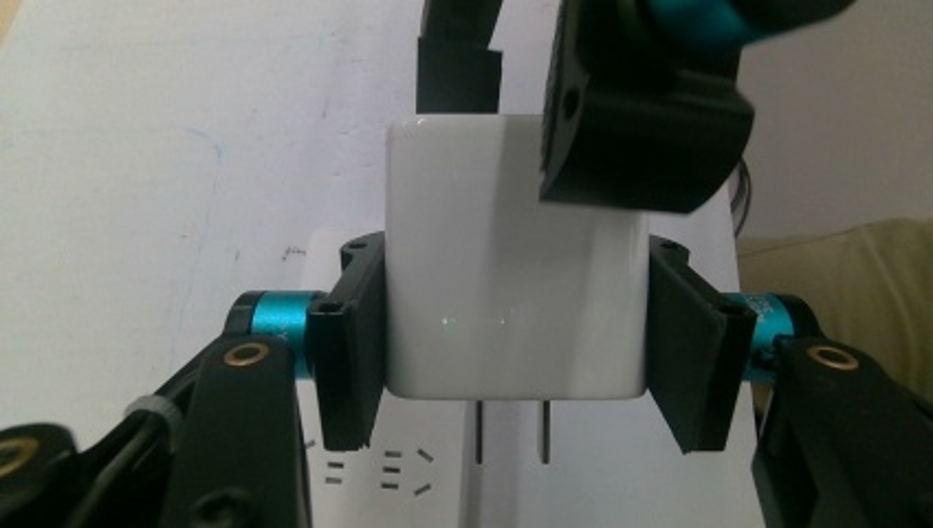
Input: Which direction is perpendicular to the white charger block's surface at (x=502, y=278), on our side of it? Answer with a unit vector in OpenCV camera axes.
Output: [0.00, 0.05, -1.00]
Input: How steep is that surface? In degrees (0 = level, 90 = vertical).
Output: 22 degrees.
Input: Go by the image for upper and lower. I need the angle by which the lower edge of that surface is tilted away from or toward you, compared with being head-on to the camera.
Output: 5 degrees away.
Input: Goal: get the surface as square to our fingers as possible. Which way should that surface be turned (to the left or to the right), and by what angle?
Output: 0 degrees.
